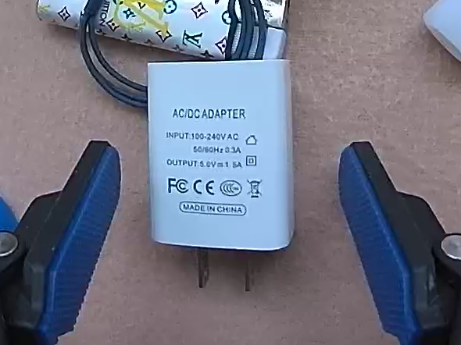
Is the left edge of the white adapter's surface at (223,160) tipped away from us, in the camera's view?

yep

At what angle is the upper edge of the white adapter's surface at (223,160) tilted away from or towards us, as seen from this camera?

towards by 7 degrees

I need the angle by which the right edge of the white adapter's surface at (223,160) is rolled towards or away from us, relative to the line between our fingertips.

towards by 13 degrees

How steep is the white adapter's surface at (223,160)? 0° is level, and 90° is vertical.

8 degrees

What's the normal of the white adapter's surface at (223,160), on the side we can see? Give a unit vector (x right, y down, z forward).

(-0.22, 0.15, -0.96)

